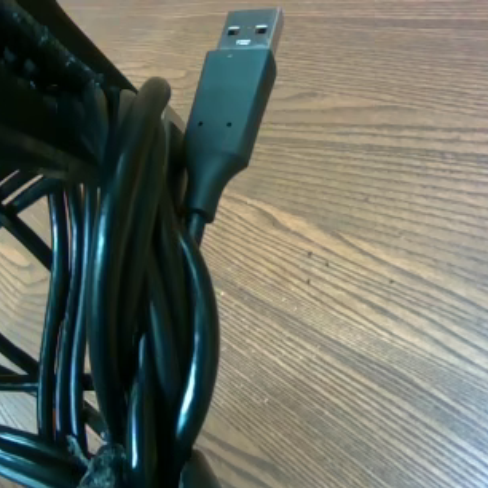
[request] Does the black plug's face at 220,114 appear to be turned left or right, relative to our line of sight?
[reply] left
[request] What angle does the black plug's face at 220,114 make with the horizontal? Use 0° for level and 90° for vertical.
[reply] 17°
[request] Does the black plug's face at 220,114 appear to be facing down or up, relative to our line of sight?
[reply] up
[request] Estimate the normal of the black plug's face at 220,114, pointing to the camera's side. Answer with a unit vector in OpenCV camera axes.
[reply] (-0.24, -0.34, -0.91)
